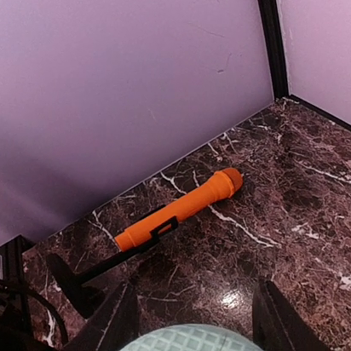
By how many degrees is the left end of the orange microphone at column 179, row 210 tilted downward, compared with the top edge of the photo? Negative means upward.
30
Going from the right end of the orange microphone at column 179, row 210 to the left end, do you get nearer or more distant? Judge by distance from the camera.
nearer
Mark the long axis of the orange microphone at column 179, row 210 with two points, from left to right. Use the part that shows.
column 117, row 245 and column 240, row 173
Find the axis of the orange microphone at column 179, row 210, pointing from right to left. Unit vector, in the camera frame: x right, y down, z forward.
x=-0.82, y=0.43, z=-0.37
